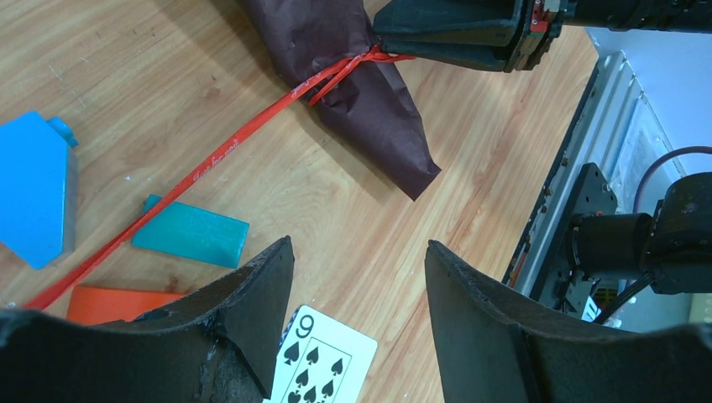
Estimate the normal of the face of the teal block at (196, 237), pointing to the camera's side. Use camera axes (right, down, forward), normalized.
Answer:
x=0.49, y=-0.09, z=-0.87
